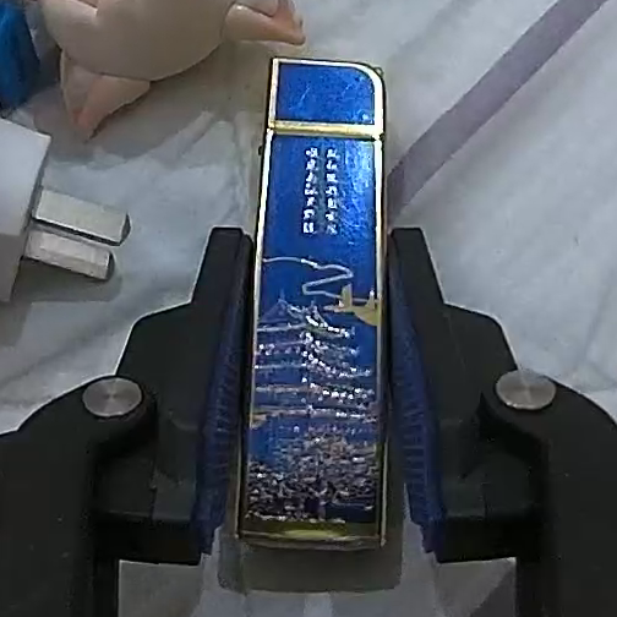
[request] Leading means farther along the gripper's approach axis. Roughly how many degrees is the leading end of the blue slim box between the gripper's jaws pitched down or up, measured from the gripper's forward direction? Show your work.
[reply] Ends: upper (319, 59); lower (322, 546)
Axis, lower to upper (right, down, forward): [0.00, -0.96, 0.27]
Fingers: [0.00, -0.55, 0.84]
Result: Up by 41 degrees.
